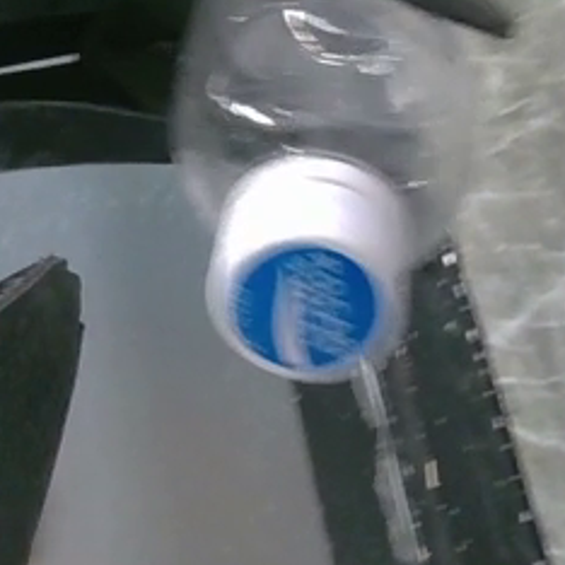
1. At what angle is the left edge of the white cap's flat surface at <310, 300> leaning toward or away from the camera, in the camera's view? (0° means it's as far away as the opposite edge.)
away by 7 degrees
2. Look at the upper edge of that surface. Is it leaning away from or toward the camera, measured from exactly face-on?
toward
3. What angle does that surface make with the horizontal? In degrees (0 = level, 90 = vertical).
49 degrees
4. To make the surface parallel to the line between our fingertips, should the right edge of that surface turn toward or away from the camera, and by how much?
turn it away from the camera by 3 degrees
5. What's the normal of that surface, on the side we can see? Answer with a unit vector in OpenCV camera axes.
(-0.13, 0.50, -0.85)
